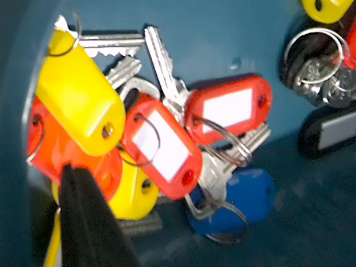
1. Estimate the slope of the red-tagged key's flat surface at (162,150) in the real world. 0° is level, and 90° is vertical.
3 degrees.
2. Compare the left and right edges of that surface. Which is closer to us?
Left.
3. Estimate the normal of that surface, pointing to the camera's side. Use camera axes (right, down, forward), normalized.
[0.65, 0.38, -0.65]
